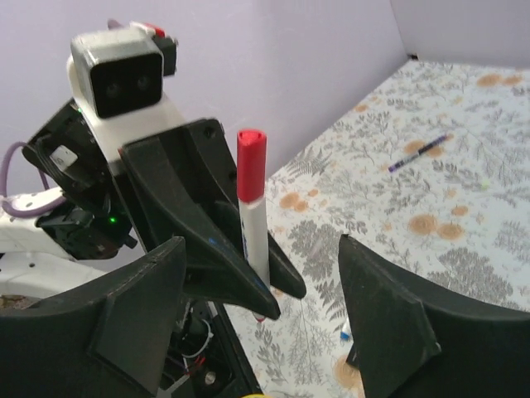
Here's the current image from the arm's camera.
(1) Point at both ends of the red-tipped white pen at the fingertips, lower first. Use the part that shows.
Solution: 259,287 and 247,129
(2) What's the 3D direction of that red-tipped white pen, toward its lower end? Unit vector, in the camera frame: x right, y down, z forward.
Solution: x=0.04, y=0.81, z=0.58
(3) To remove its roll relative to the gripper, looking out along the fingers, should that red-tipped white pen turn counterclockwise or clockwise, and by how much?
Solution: turn it 2 degrees clockwise
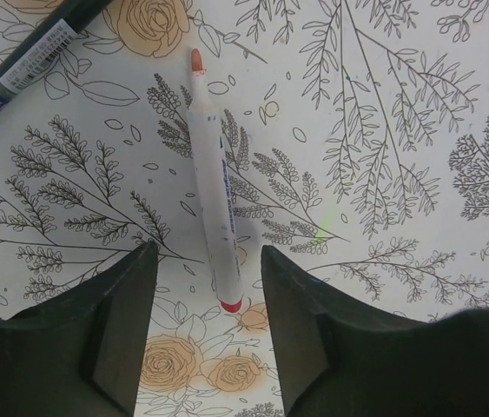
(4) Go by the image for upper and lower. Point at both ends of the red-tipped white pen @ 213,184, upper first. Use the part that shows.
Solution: 192,49 and 234,312
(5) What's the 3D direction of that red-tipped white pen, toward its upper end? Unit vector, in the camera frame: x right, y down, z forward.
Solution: x=-0.12, y=-0.92, z=-0.37
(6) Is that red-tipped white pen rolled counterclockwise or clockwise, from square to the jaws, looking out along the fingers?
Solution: counterclockwise
